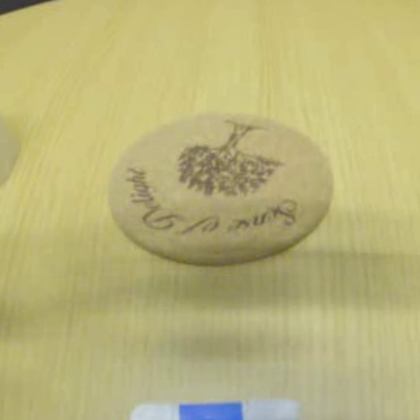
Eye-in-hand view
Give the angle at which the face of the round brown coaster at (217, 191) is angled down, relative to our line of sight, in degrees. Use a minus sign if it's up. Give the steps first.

Normal (right, down, forward): (-0.04, -0.63, -0.78)
Result: -41

